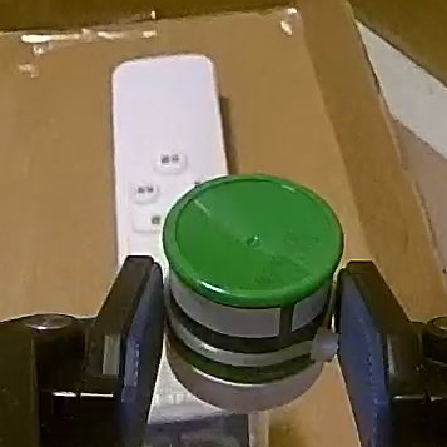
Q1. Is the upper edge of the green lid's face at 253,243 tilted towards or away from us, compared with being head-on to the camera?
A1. away

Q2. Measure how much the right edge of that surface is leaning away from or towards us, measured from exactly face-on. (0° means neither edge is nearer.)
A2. away by 3°

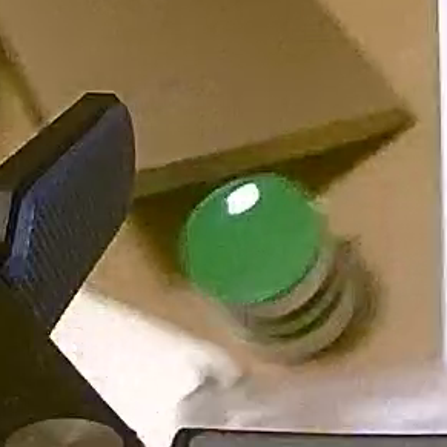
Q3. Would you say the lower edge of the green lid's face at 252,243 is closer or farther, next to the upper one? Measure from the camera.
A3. closer

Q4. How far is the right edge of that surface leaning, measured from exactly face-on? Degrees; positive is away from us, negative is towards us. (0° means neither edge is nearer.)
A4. -16

